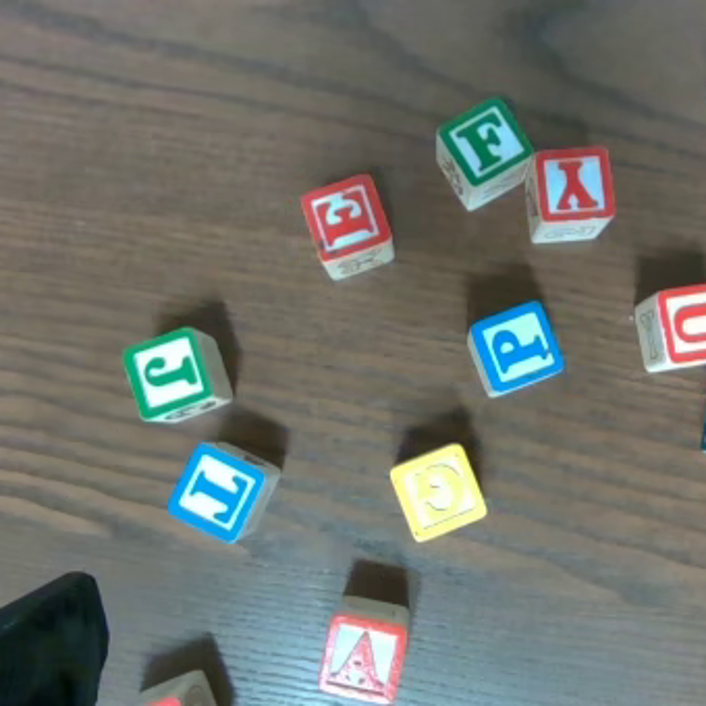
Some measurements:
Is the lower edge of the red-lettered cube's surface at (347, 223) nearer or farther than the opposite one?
nearer
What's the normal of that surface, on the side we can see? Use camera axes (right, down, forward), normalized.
[-0.13, -0.11, -0.98]
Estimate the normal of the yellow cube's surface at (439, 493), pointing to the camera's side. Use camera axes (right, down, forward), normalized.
[-0.11, -0.10, -0.99]
